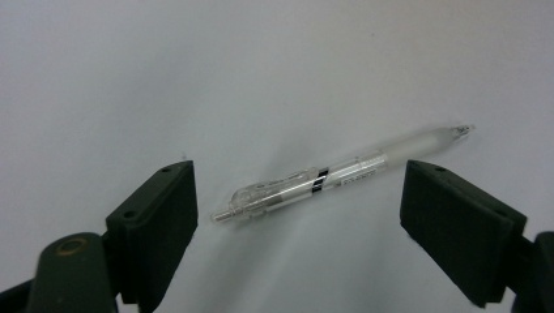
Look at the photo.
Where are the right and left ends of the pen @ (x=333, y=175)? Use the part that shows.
(x=474, y=128) and (x=211, y=215)
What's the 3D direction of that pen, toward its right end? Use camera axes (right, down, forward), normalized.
[0.95, -0.31, 0.06]
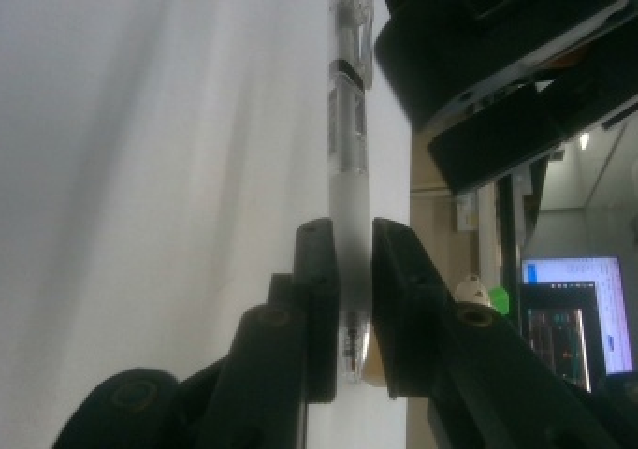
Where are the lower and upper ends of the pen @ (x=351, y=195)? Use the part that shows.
(x=354, y=380) and (x=348, y=0)
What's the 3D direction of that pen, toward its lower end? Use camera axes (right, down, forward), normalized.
[-0.01, 0.95, -0.31]
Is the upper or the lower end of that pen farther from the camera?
the upper end
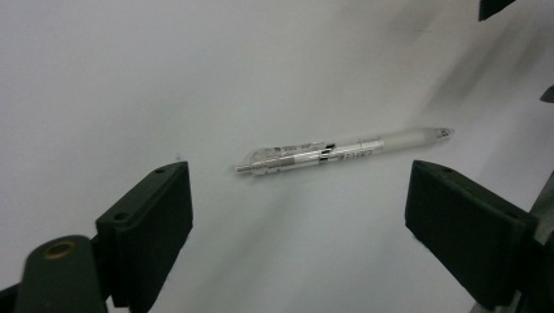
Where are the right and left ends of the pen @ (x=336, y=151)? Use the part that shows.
(x=453, y=133) and (x=235, y=166)
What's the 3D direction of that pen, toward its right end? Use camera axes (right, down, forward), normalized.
[0.98, -0.15, 0.11]
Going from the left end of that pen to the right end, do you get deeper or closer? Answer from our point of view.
deeper
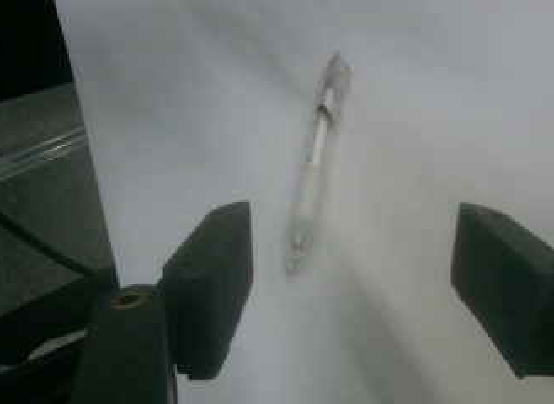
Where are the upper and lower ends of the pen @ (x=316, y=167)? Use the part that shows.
(x=342, y=54) and (x=291, y=275)
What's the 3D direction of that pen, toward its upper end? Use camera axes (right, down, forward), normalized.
[0.23, -0.84, 0.49]
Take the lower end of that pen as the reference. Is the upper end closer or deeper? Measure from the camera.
deeper
